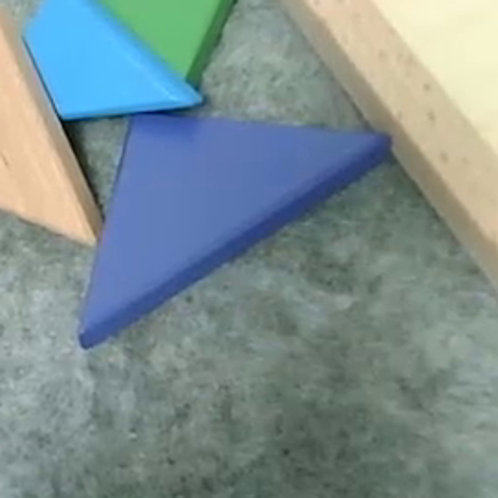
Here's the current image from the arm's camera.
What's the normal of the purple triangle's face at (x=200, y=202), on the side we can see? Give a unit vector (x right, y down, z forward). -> [-0.07, -0.46, -0.89]
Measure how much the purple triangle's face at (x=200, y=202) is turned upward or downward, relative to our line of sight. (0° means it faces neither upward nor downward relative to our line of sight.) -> 30 degrees up
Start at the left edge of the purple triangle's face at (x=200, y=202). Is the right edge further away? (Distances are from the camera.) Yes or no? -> no
